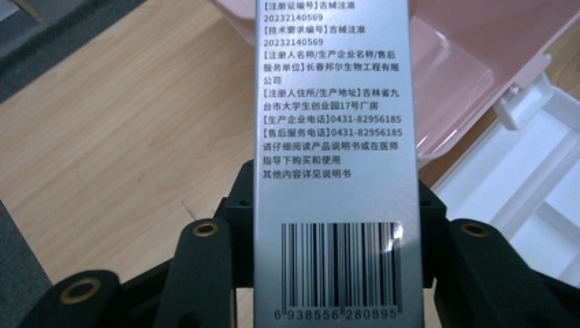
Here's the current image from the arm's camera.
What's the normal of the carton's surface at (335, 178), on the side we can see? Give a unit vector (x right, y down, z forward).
[-0.02, -0.15, -0.99]
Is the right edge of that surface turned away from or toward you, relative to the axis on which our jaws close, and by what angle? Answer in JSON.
{"direction": "toward", "degrees": 1}
